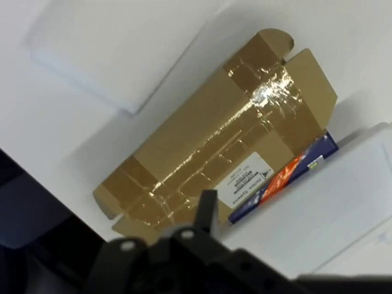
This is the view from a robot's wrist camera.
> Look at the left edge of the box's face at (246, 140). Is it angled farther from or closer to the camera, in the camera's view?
closer to the camera
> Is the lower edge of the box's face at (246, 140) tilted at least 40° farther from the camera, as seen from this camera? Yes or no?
no
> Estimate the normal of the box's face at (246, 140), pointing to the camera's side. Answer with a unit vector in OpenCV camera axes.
[0.29, 0.46, -0.84]
